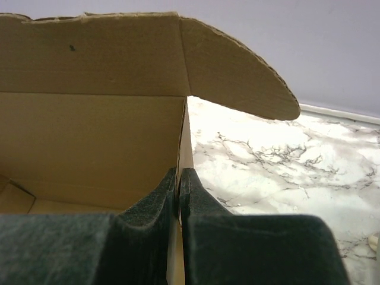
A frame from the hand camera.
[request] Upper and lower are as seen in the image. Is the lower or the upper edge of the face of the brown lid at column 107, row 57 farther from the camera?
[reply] lower
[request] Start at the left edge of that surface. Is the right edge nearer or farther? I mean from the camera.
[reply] nearer
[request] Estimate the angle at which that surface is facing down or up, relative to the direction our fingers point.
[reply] down by 10°
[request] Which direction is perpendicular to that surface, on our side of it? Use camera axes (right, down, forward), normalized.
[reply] (-0.15, 0.86, -0.49)
